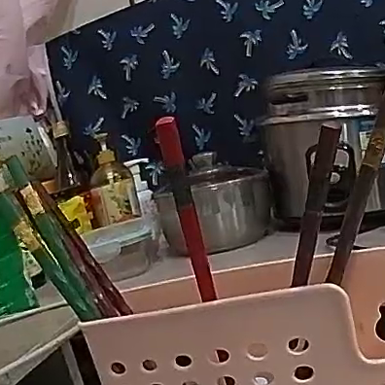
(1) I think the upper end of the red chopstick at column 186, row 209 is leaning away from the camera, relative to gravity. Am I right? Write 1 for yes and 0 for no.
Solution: 0
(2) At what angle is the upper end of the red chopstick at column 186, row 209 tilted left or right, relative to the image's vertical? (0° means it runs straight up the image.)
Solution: left by 14°
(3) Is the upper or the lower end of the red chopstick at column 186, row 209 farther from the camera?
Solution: the lower end
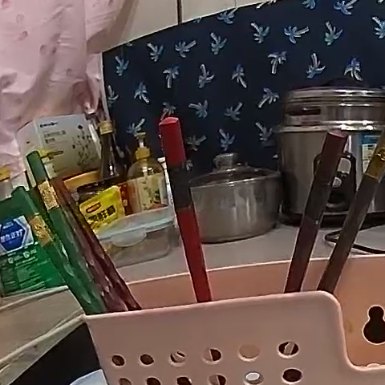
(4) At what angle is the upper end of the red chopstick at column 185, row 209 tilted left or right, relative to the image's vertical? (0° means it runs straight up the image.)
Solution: left by 11°
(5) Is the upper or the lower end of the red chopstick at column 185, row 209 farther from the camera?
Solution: the lower end
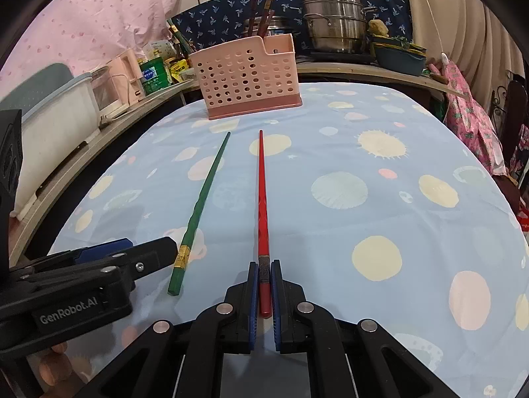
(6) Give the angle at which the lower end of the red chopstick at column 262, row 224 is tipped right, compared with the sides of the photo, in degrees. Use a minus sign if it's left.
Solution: 1
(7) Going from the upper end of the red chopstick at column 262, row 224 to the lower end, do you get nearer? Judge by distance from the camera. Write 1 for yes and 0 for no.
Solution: 1
